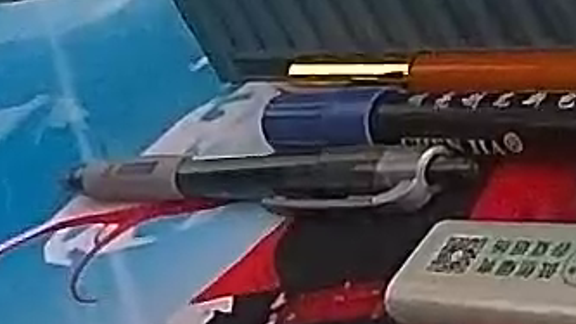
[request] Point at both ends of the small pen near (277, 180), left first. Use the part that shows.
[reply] (73, 179) and (482, 179)
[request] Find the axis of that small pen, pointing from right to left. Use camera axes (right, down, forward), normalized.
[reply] [-0.67, 0.01, 0.74]
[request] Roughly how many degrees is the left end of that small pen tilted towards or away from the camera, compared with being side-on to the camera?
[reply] 50° away from the camera
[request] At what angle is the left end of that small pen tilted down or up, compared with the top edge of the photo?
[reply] 0°
